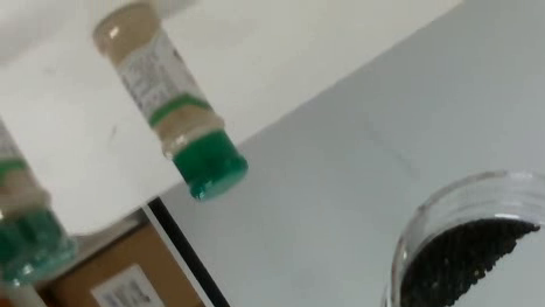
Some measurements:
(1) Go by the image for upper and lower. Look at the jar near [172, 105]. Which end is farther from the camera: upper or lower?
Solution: Upper
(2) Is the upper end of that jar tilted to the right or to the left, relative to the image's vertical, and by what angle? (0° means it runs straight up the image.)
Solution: 32 degrees left
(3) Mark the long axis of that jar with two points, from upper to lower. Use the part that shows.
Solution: [113, 11] and [226, 190]
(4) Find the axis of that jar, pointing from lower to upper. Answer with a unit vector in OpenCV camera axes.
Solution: x=-0.52, y=-0.84, z=0.18
